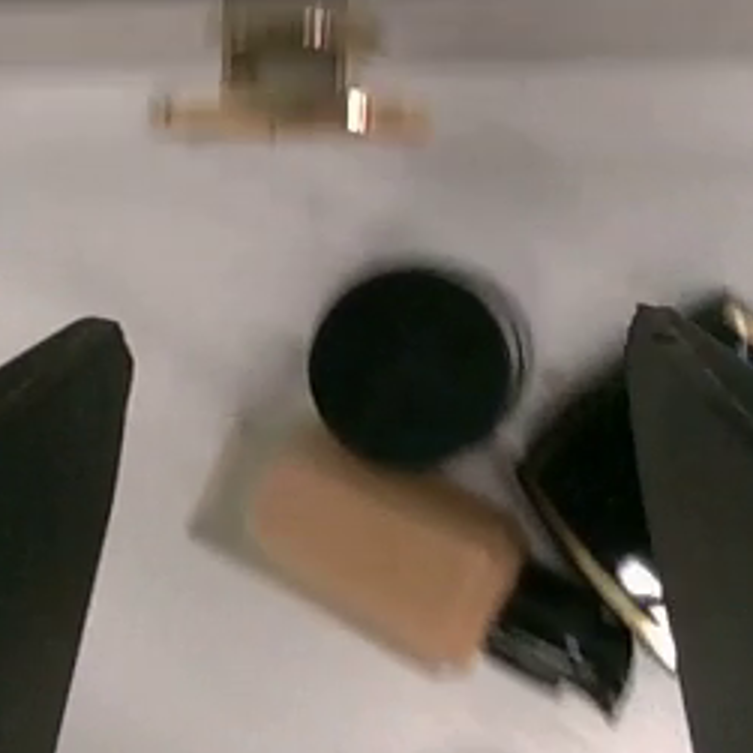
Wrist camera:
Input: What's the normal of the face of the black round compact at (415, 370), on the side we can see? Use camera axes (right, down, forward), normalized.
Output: x=-0.24, y=0.12, z=-0.96
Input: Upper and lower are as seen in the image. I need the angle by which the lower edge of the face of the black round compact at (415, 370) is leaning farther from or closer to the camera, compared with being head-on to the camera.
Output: 7 deg farther
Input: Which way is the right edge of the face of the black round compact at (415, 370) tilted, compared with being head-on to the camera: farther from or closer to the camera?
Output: Closer
